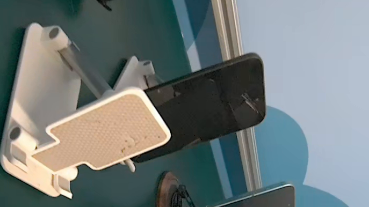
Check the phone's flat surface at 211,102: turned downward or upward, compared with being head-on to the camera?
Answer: Downward
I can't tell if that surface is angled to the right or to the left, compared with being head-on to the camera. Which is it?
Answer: To the right
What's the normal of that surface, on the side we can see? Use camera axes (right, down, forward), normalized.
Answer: x=0.20, y=0.55, z=-0.81
